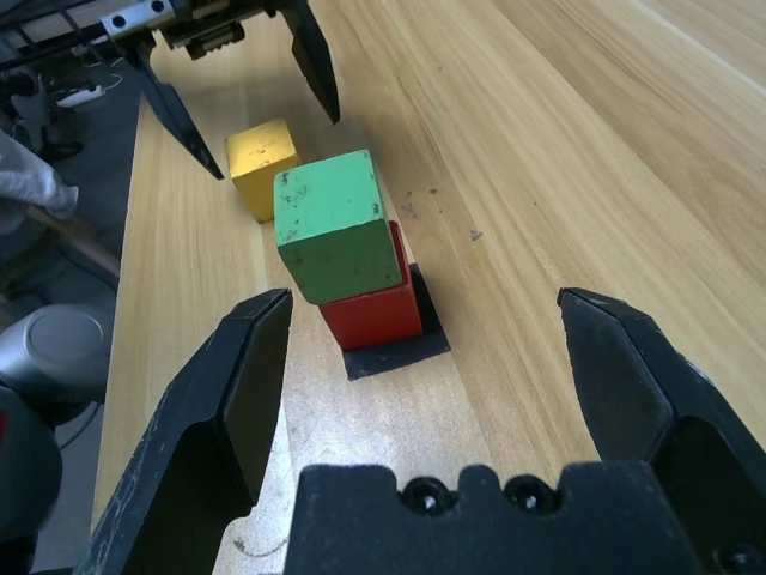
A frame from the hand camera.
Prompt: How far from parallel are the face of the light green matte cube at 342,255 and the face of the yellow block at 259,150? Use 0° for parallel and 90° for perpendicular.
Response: 86 degrees

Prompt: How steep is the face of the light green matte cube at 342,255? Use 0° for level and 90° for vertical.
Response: 87 degrees

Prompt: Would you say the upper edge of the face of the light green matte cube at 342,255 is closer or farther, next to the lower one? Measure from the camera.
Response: closer

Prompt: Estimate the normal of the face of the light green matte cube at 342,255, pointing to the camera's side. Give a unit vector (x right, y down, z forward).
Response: (0.18, 0.75, -0.64)

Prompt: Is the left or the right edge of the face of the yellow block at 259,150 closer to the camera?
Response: right

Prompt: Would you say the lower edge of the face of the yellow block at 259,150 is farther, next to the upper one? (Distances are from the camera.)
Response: no

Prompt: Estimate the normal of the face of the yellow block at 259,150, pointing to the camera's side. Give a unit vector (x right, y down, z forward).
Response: (-0.18, -0.56, -0.81)

